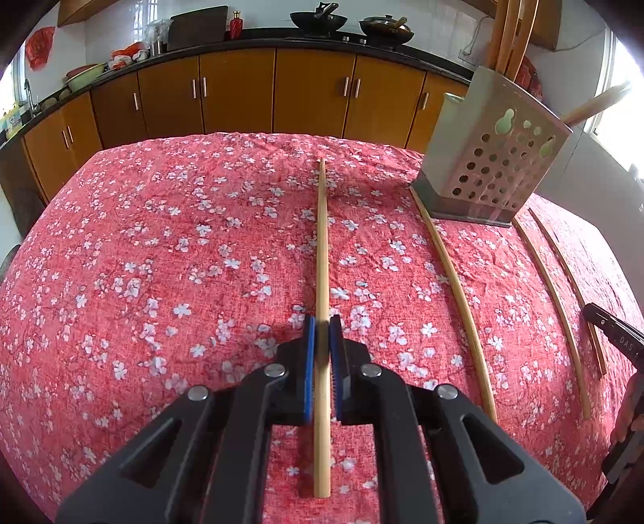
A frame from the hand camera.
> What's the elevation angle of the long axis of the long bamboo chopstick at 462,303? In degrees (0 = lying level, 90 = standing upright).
0°.
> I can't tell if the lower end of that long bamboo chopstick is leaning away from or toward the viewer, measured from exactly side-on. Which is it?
Toward.
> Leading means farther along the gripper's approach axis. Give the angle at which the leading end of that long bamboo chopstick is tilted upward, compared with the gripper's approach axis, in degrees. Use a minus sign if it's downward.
36
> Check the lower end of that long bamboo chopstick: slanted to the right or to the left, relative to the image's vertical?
Right.
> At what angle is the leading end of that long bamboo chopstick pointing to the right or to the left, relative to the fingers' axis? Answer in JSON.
{"direction": "left", "degrees": 3}
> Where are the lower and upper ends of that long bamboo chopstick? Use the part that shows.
492,423 and 411,188
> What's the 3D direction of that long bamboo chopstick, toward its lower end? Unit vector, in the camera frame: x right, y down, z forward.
x=0.05, y=0.78, z=-0.63
